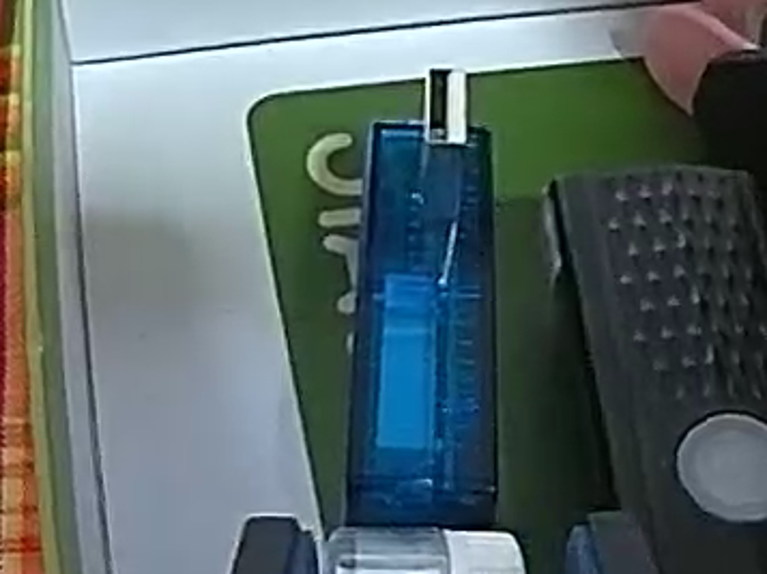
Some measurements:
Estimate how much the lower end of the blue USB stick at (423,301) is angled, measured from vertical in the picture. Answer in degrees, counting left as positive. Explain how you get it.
Ends: lower (421,528); upper (426,74)
Result: 1
